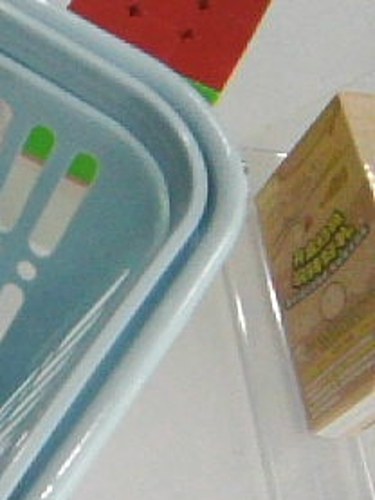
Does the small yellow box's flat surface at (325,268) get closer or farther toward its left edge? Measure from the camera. Farther.
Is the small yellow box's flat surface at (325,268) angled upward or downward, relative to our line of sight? Up.
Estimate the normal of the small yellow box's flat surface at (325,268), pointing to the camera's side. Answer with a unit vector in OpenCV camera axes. x=-0.89, y=-0.13, z=-0.44
